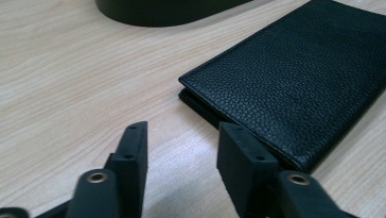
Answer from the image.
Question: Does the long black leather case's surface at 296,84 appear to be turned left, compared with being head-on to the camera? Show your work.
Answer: Normal (right, down, forward): x=0.07, y=-0.67, z=-0.74
Result: no

